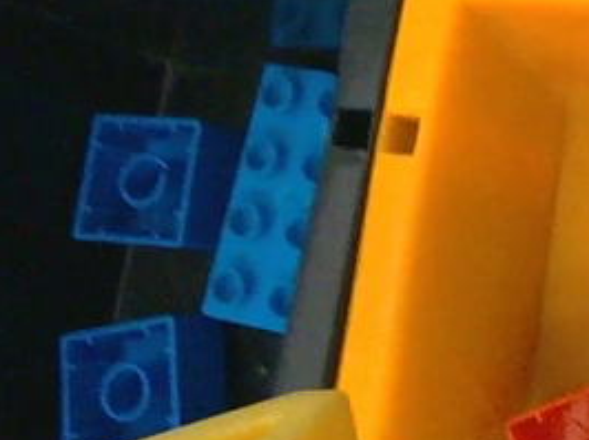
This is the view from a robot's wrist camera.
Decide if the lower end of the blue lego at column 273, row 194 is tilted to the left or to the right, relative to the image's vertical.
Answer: left
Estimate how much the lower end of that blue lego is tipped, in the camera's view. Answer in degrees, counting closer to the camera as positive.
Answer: 1
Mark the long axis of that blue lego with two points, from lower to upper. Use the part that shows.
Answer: column 244, row 328 and column 301, row 67
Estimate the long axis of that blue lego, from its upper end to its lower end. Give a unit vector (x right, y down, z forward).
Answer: [-0.18, 0.98, 0.00]
